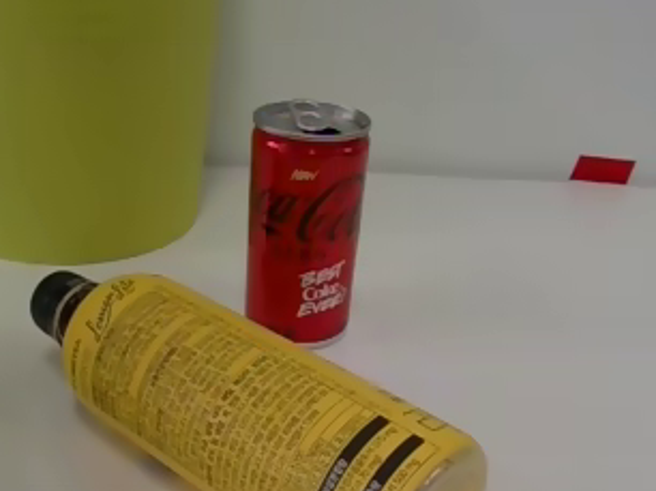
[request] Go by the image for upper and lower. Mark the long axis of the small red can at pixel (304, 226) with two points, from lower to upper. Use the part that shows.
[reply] (291, 343) and (318, 101)
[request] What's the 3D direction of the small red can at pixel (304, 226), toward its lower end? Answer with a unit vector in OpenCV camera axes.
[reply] [-0.11, 0.91, 0.41]
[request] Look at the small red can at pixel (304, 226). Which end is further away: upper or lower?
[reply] the lower end
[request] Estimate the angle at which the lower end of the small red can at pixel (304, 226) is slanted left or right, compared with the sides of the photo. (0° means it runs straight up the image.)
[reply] 6 deg left
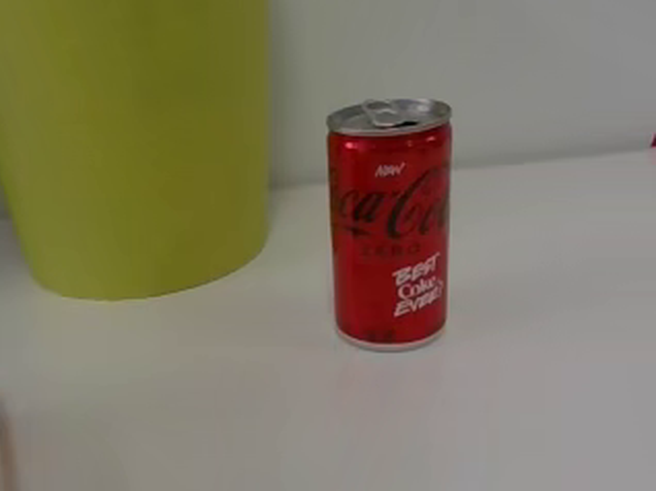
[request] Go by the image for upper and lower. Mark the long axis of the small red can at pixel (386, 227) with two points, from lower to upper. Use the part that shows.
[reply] (389, 349) and (382, 100)
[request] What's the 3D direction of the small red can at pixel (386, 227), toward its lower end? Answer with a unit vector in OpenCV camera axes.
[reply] [0.07, 0.92, 0.39]
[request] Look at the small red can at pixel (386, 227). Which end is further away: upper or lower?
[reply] the lower end
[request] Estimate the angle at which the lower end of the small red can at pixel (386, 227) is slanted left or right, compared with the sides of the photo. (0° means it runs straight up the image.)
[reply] 2 deg right
